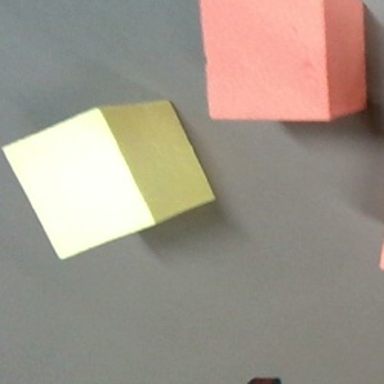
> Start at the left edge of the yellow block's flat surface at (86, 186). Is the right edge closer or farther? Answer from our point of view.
Closer.
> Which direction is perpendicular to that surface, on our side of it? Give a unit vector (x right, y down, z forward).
(-0.50, 0.21, -0.84)
